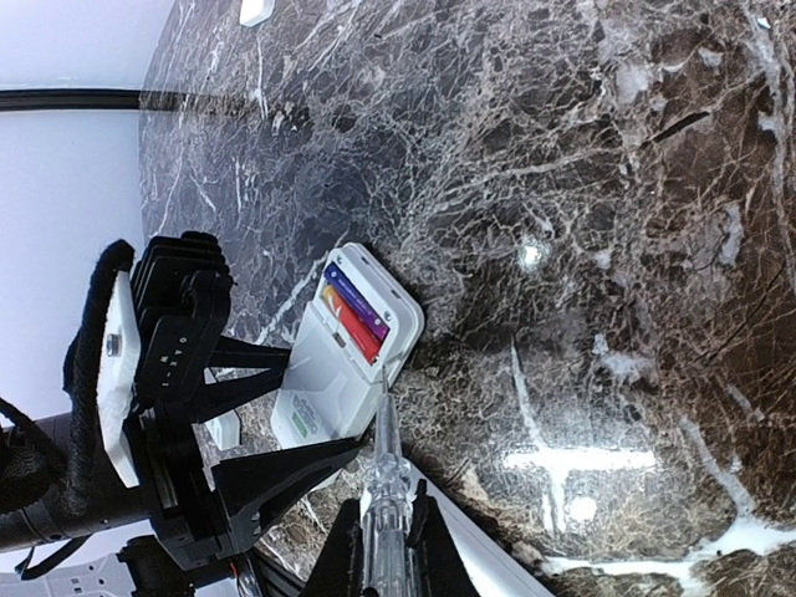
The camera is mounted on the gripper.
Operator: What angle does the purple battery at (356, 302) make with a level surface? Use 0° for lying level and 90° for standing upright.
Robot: 1°
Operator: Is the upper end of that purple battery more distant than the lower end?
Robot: Yes
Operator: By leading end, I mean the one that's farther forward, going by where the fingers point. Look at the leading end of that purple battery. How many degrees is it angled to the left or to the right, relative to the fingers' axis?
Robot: 38° left
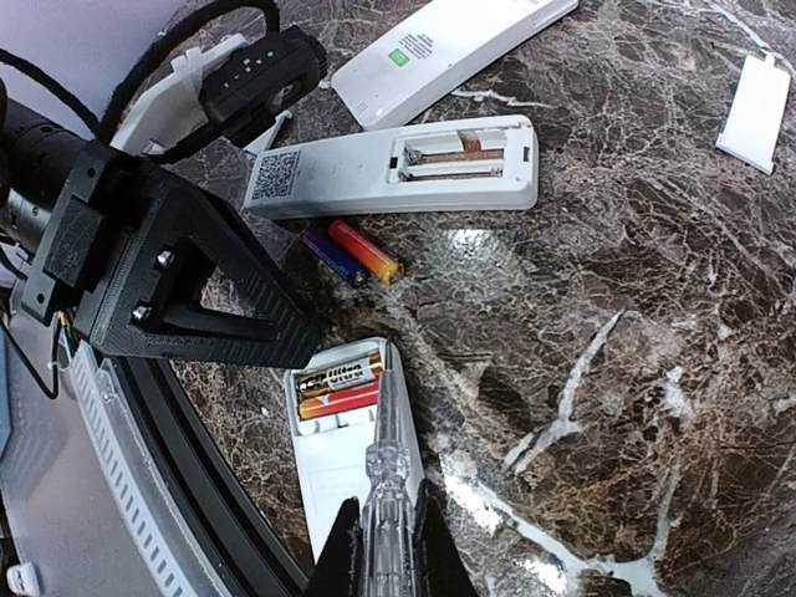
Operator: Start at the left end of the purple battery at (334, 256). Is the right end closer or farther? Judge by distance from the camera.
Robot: Closer
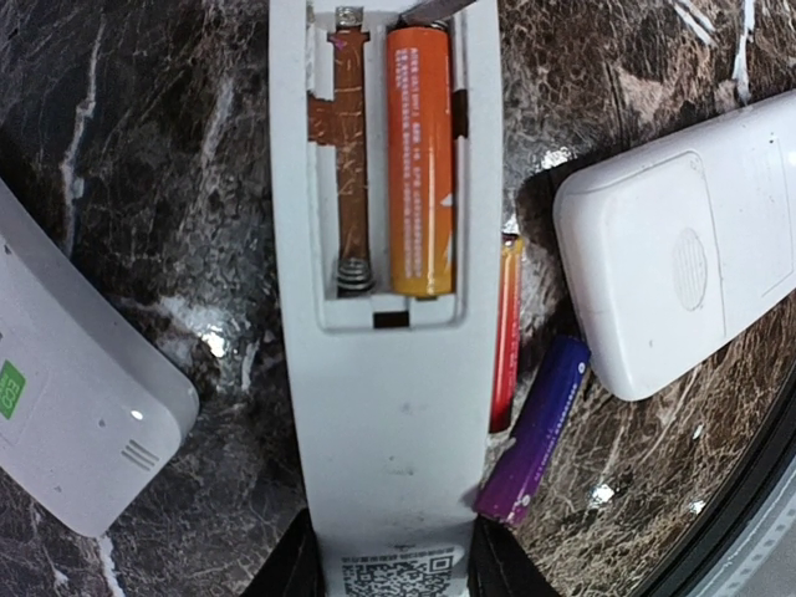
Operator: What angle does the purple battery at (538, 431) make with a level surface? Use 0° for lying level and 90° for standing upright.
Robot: 31°
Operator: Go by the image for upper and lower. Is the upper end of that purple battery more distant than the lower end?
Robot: Yes
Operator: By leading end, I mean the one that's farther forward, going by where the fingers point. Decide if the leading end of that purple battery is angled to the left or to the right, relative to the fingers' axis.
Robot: Right
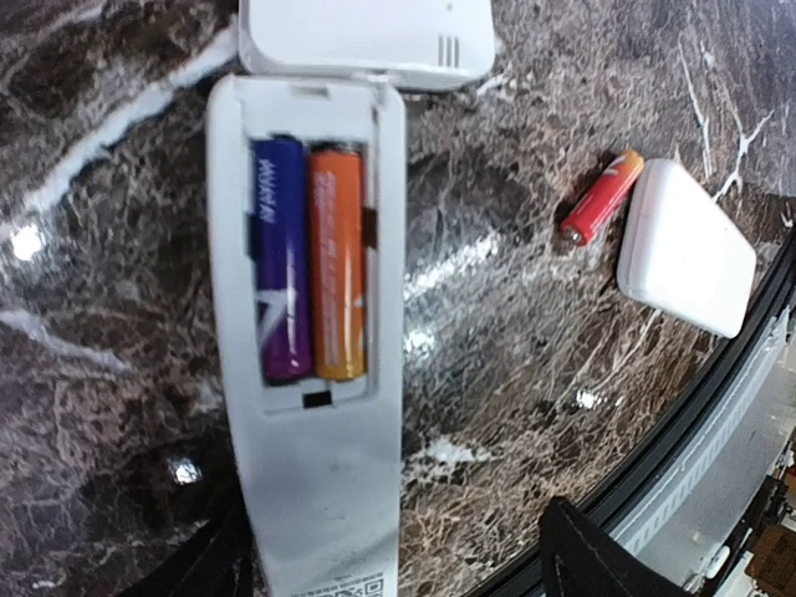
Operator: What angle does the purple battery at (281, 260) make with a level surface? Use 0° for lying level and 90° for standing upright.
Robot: 1°
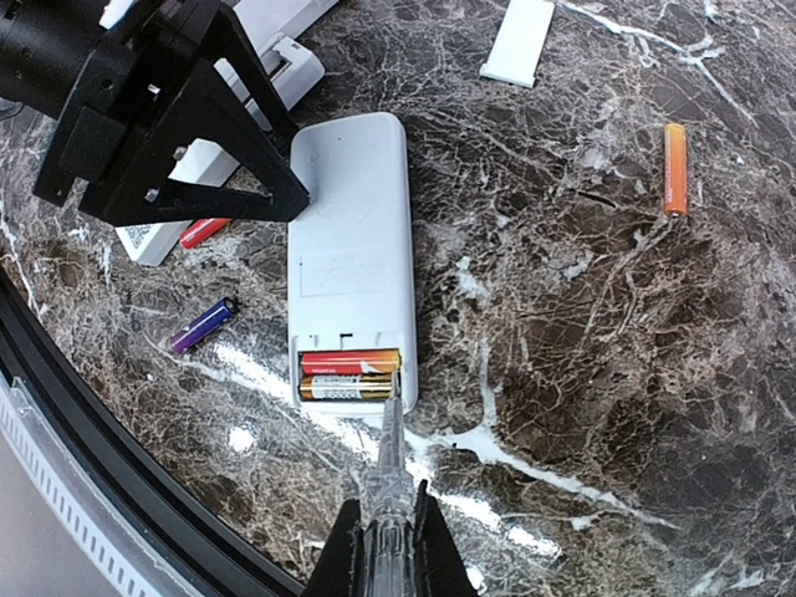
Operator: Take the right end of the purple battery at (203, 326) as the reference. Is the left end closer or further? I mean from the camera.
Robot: Further
